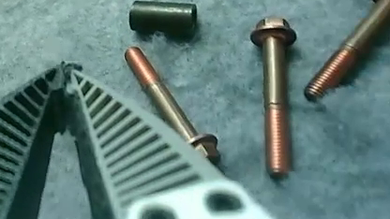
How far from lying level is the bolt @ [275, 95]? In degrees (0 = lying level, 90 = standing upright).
6°
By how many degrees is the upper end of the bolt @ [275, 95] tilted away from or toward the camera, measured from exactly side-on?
25° away from the camera
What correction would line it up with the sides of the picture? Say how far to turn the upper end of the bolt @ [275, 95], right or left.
turn it 2° right
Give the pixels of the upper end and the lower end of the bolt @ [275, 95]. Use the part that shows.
[272, 18] and [278, 177]
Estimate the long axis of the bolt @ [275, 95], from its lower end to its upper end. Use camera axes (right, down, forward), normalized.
(0.09, -0.93, 0.36)
